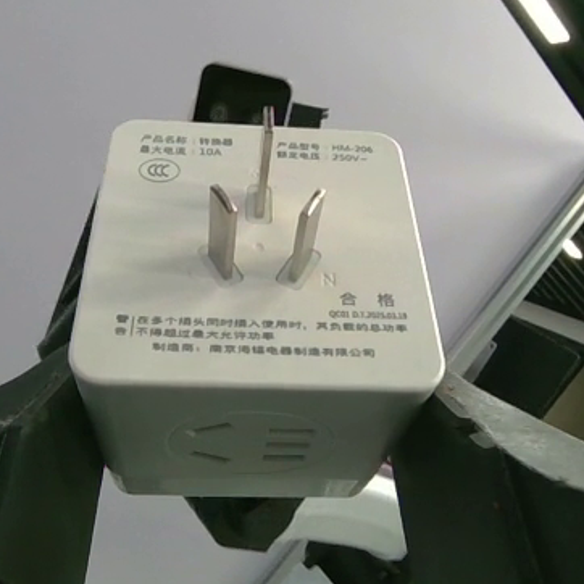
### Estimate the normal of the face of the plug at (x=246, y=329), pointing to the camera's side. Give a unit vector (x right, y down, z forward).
(0.12, -0.52, -0.84)

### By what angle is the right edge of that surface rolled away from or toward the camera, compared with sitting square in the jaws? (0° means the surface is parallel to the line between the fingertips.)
4° away.

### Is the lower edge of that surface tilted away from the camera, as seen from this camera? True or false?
False.

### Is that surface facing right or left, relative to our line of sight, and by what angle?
4° right.

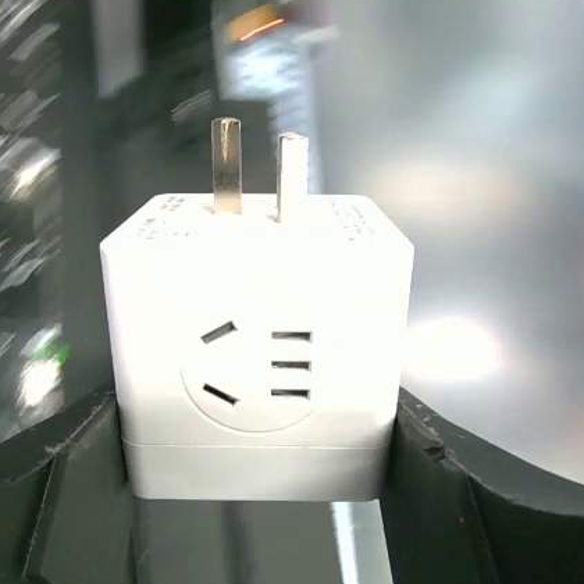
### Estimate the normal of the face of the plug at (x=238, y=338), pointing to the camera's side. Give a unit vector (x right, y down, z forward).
(0.04, 0.33, -0.94)

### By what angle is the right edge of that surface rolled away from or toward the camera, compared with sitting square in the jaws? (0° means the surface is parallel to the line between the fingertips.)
0°.

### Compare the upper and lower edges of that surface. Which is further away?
Lower.

